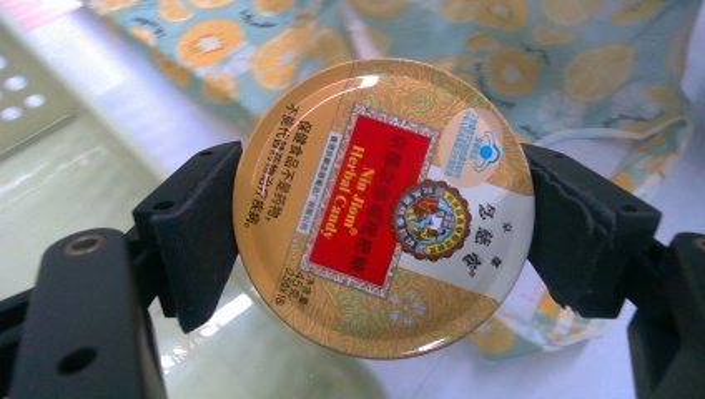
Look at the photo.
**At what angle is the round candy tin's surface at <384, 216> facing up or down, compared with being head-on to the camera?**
Up by 1 degree

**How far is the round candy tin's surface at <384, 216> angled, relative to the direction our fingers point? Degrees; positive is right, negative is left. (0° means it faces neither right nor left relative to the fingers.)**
-1

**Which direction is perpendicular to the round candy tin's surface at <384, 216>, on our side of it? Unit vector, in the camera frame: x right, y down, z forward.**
(-0.01, -0.06, -1.00)

